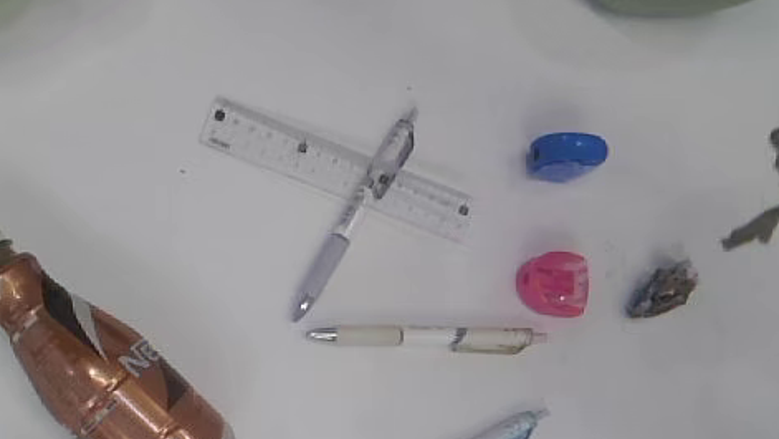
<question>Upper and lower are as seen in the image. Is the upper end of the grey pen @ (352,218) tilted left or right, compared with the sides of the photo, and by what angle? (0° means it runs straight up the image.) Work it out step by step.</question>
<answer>Ends: upper (417,110); lower (291,319)
Result: 31 deg right</answer>
